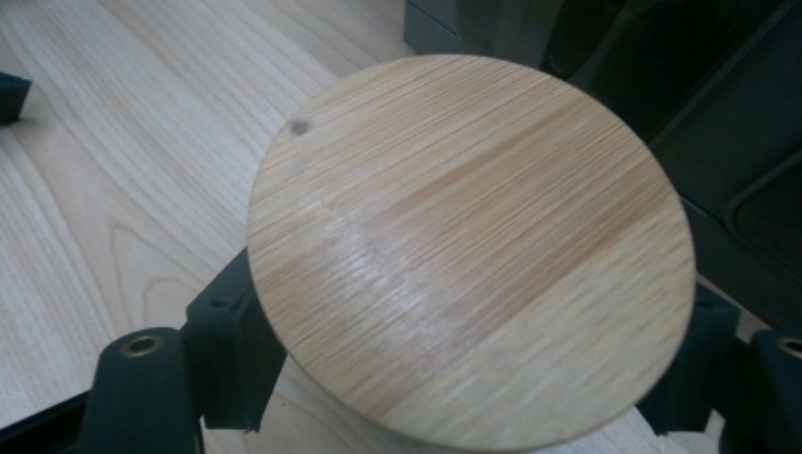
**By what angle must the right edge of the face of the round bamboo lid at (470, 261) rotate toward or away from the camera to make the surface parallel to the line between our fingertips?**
Turn it 1 degree toward the camera.

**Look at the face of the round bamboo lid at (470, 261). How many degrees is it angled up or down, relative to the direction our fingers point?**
45 degrees up.

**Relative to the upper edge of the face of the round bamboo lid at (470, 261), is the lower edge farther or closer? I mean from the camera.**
Closer.

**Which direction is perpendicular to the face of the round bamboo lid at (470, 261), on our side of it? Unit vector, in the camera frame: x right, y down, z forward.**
x=0.03, y=-0.46, z=-0.89

